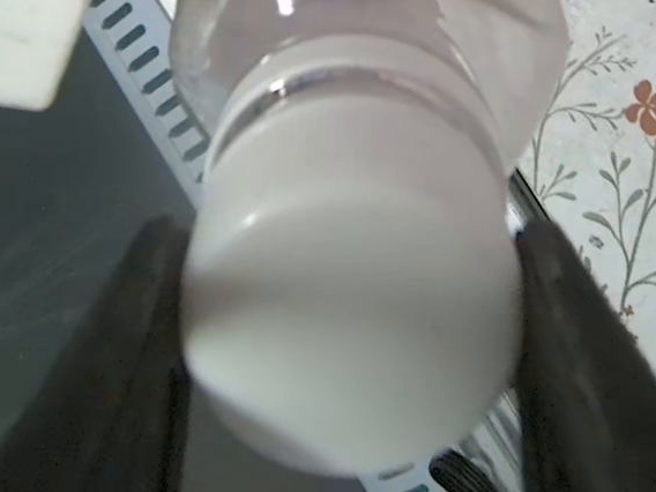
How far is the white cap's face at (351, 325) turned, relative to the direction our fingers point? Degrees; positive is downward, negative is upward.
-19
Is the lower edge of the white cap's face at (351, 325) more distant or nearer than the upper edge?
more distant
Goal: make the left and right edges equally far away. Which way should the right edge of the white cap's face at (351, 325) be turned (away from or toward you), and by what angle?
turn it 1° away from me
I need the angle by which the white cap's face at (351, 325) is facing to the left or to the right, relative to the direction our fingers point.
0°
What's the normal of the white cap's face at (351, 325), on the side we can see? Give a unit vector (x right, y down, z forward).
[-0.03, 0.56, -0.83]
